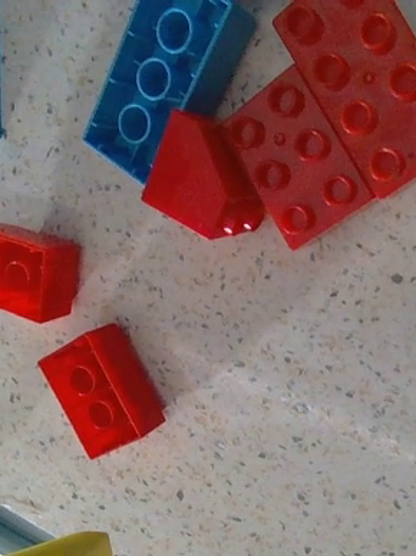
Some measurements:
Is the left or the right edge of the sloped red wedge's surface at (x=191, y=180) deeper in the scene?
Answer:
left
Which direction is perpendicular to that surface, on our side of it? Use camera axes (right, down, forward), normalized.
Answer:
(-0.46, 0.16, -0.87)
